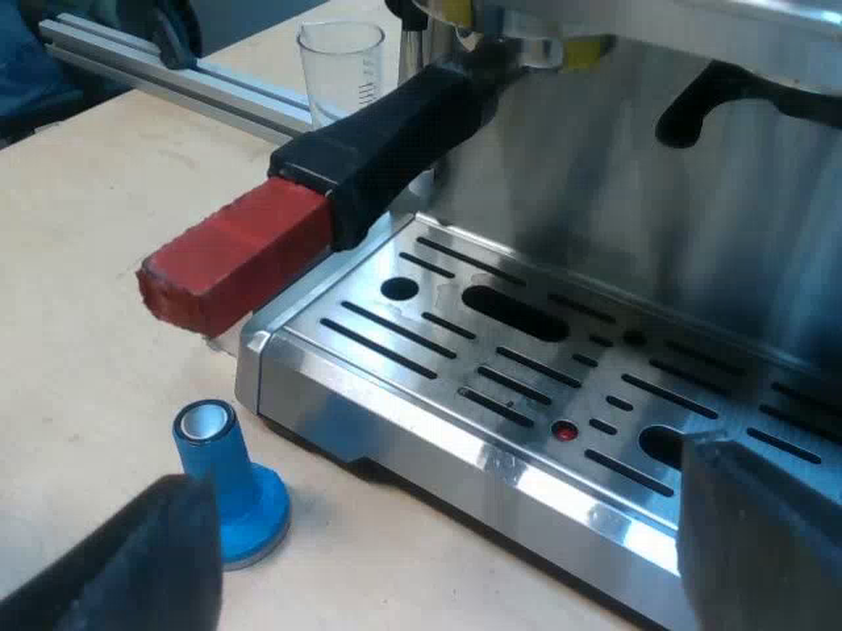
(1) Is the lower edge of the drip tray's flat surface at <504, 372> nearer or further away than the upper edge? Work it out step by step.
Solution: Normal (right, down, forward): [-0.02, -0.75, -0.66]
Result: nearer
